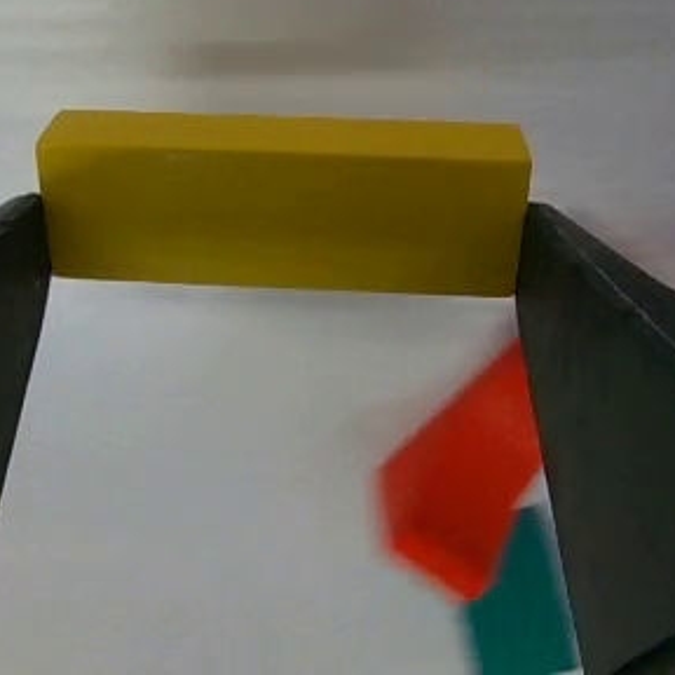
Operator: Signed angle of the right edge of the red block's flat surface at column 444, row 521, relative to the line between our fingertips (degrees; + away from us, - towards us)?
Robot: -13
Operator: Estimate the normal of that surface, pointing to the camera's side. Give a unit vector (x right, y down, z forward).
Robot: x=-0.21, y=-0.05, z=-0.98
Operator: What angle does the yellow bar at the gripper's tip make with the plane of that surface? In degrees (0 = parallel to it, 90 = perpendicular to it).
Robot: 10°
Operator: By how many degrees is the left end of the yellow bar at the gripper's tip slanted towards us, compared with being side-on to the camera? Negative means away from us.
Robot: -6
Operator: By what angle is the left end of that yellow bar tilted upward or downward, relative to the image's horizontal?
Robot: 1° up
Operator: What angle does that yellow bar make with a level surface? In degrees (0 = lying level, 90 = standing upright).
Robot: 5°
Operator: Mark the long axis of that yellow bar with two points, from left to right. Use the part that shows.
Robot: column 35, row 201 and column 531, row 210
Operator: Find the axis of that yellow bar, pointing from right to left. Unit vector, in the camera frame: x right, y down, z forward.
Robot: x=-1.00, y=-0.02, z=0.04
